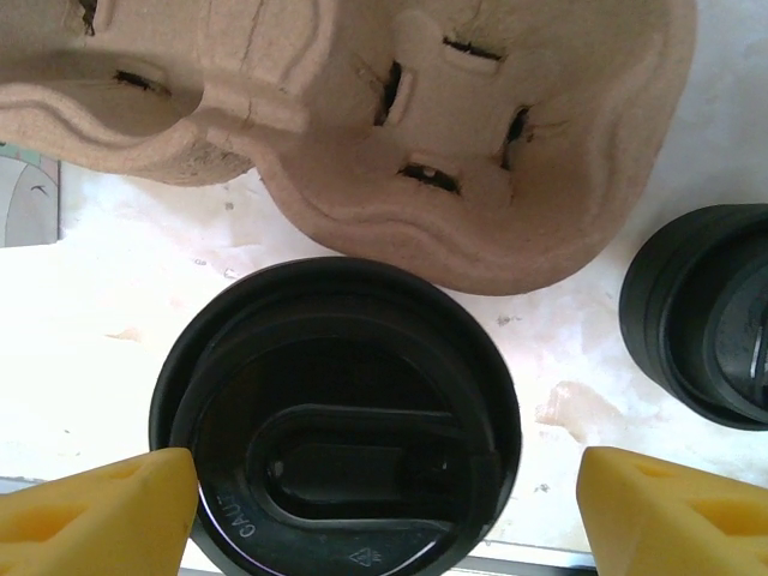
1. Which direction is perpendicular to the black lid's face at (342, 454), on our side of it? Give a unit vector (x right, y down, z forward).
[-0.02, 0.16, -0.99]
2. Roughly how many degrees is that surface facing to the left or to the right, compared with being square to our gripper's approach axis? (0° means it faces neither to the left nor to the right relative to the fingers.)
left by 1 deg
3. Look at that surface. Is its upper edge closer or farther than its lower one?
closer
